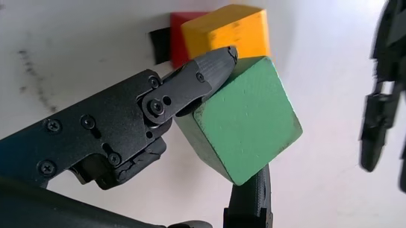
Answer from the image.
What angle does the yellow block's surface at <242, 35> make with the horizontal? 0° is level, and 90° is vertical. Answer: 3°
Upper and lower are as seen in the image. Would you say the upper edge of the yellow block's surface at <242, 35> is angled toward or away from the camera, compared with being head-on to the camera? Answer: Toward
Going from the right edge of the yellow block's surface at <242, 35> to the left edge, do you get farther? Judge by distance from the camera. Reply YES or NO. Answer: NO
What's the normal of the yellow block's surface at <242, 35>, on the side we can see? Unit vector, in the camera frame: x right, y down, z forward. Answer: x=0.35, y=0.37, z=-0.86
